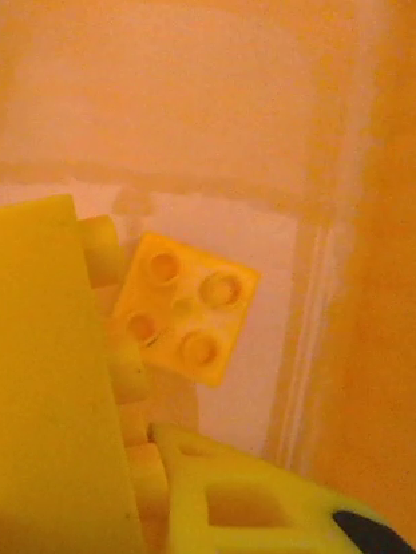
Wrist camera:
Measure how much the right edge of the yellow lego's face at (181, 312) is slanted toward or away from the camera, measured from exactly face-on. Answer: 4° away.
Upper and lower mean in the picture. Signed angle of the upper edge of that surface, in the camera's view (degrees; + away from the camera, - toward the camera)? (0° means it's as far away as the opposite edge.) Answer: -4
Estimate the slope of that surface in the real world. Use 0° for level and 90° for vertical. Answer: 1°.
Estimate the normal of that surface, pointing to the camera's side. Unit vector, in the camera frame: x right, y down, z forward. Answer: (0.13, 0.01, -0.99)
